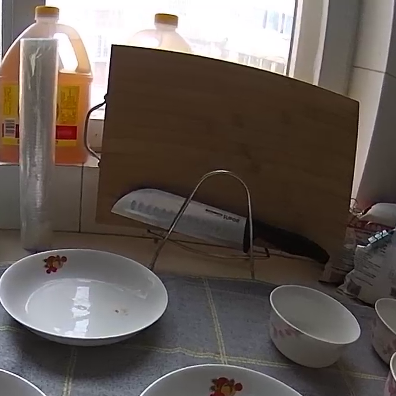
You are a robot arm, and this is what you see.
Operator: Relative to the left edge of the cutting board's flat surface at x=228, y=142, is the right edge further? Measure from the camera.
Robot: Yes.
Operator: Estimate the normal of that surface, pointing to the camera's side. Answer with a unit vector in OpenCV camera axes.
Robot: x=0.19, y=0.01, z=-0.98
